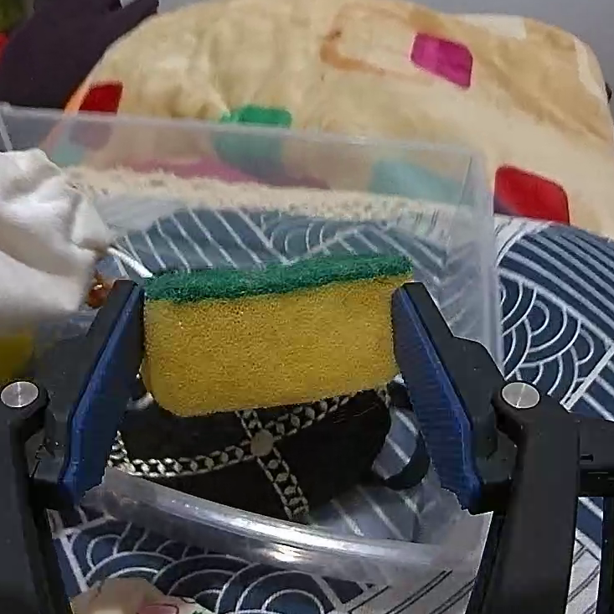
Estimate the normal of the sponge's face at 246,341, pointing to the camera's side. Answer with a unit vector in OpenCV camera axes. x=0.10, y=0.06, z=-0.99
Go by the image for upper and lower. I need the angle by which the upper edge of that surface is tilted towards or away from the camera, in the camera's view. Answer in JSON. {"direction": "towards", "degrees": 7}
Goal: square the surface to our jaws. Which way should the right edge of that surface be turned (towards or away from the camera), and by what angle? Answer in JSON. {"turn": "towards", "degrees": 1}
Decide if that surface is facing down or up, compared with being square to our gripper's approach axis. up
